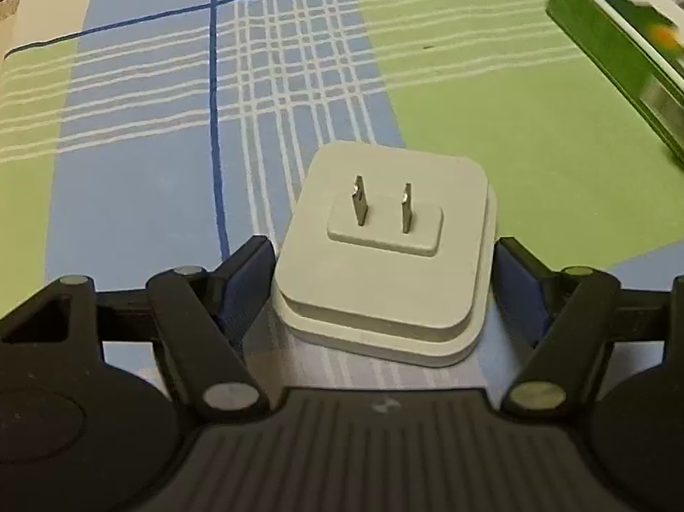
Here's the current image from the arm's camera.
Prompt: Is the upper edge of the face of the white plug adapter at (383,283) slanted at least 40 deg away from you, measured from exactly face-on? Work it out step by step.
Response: Normal (right, down, forward): (-0.08, -0.36, -0.93)
Result: No.

